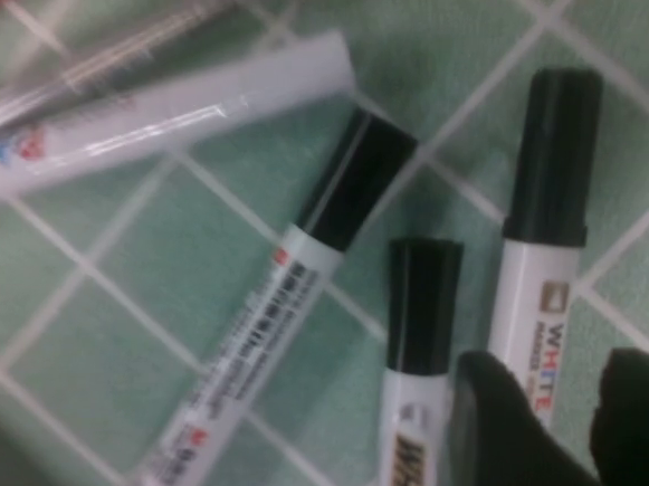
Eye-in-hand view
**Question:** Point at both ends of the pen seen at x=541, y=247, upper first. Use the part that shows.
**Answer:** x=564, y=68 and x=521, y=420

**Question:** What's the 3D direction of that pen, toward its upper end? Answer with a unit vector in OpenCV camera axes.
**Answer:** x=0.09, y=-1.00, z=-0.03

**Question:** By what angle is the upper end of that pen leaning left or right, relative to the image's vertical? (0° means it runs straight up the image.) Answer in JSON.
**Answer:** {"direction": "right", "degrees": 7}

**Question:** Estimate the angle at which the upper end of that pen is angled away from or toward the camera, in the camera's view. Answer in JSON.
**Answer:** {"direction": "none", "degrees": 0}

